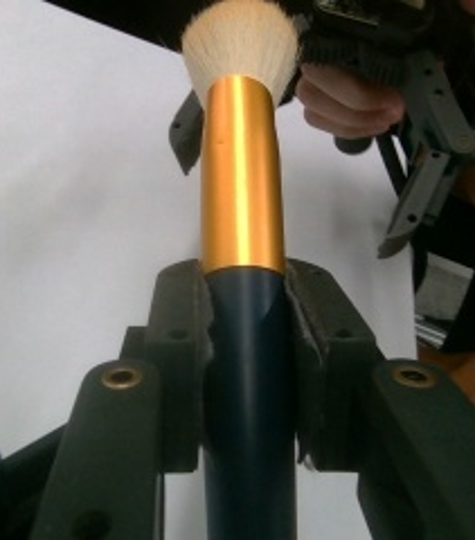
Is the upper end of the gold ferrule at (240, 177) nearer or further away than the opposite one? Further away
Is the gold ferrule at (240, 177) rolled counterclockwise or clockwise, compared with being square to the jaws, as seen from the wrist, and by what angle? 3° clockwise
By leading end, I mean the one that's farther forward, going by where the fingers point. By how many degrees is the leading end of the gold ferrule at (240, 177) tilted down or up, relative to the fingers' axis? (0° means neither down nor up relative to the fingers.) 52° up
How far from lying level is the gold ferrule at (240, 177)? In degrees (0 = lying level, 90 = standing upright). 26°
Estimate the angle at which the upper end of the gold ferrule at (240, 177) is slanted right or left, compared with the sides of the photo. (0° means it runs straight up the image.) 0°
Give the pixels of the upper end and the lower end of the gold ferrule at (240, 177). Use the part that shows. (241, 76) and (239, 271)
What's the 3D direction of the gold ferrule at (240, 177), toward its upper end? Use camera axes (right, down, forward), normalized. [0.01, -0.93, 0.36]
